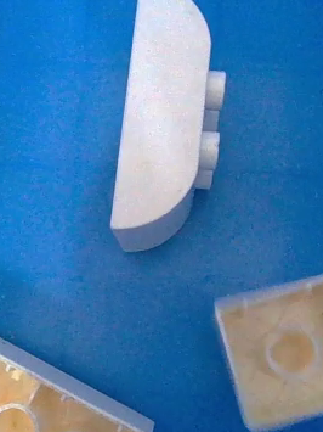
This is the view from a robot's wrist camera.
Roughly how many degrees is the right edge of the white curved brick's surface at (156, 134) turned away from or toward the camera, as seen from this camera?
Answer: 4 degrees toward the camera
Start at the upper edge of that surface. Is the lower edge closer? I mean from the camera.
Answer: Yes
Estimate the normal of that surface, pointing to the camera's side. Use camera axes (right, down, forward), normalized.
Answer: (-0.05, -0.23, -0.97)
